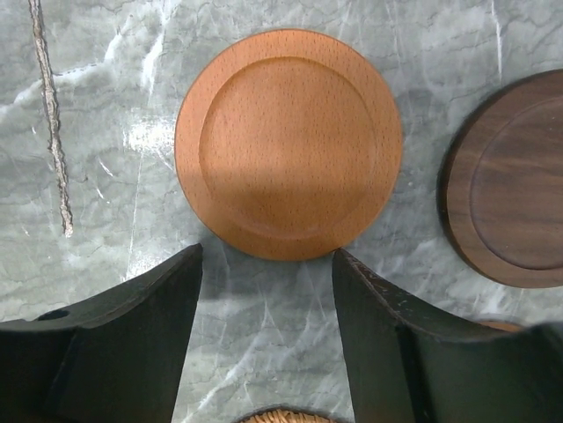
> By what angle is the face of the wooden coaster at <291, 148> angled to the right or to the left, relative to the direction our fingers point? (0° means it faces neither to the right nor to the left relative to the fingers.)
To the left by 1 deg.
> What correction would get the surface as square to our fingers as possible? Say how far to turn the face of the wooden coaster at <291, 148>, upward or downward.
Turn it downward by 37 deg.
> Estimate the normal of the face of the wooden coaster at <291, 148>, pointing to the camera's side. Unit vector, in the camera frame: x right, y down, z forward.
[-0.02, 0.23, -0.97]
